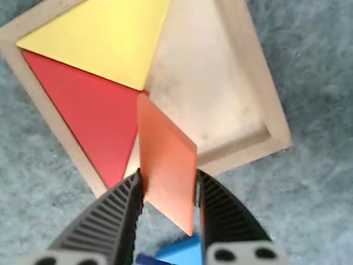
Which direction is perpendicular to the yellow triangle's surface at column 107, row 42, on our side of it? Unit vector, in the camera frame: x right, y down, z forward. (-0.03, 0.44, -0.90)
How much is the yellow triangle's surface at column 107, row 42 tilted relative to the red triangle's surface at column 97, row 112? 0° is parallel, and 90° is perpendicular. 2 degrees
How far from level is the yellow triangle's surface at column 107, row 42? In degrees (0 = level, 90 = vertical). 1 degree
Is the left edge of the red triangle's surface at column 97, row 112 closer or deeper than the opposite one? deeper
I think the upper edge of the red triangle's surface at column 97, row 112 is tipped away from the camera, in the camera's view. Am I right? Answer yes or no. no
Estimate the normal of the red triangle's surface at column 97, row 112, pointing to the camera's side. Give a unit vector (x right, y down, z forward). (-0.07, 0.45, -0.89)
